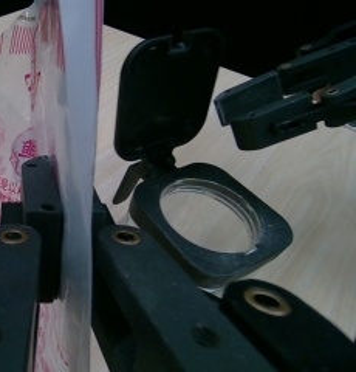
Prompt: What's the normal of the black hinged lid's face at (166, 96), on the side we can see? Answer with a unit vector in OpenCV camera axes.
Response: [0.68, 0.54, -0.50]

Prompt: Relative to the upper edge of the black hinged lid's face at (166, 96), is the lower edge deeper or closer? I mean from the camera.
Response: Deeper

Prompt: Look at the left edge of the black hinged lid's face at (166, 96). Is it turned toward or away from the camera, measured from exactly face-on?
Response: Toward the camera

